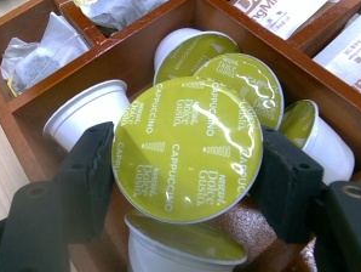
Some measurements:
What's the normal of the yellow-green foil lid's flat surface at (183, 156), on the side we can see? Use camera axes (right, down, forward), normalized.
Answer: x=-0.12, y=-0.27, z=-0.95
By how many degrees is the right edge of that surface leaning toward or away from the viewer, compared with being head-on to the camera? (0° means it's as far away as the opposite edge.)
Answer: Toward the viewer by 6 degrees
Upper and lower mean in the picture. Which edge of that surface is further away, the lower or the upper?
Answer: The upper edge
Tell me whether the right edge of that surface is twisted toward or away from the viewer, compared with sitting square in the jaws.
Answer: Toward the viewer
